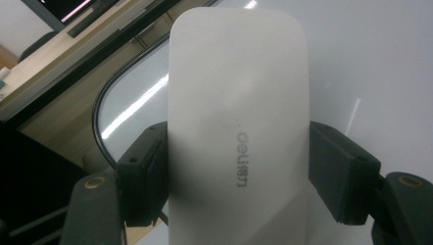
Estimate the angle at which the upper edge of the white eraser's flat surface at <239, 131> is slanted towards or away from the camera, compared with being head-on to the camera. 1° away
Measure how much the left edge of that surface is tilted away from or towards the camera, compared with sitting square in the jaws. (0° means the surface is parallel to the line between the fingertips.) 2° towards
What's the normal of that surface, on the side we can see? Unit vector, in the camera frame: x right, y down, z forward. (0.03, -0.05, -1.00)
